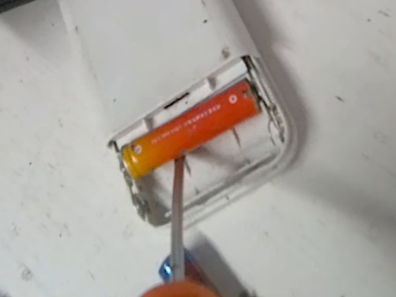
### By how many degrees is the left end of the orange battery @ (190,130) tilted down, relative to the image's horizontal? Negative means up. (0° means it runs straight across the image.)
29

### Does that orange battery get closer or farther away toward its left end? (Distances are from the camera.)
farther away

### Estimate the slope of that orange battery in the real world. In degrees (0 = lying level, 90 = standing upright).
3°

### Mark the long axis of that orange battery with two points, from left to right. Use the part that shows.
(125,165) and (254,95)

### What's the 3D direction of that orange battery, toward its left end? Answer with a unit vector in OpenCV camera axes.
x=-0.88, y=0.43, z=0.21

